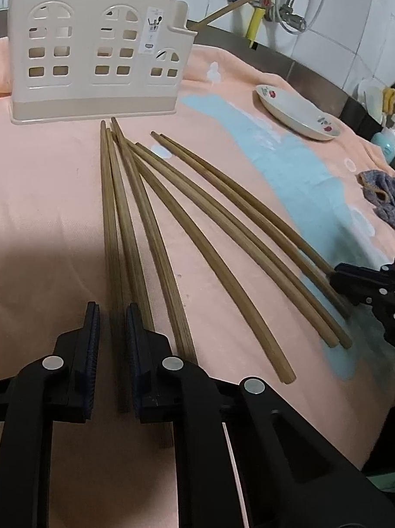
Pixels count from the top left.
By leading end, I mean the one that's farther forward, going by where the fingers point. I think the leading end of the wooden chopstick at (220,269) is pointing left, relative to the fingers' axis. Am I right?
yes
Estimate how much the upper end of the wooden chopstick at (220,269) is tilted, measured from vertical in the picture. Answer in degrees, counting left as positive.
35
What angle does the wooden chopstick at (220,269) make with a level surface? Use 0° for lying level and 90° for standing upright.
1 degree
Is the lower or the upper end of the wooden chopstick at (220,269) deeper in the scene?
upper
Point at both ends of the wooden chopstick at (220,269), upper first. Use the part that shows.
(136,162) and (291,382)
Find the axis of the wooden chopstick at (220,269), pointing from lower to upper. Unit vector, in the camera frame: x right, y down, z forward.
(-0.55, -0.77, 0.31)
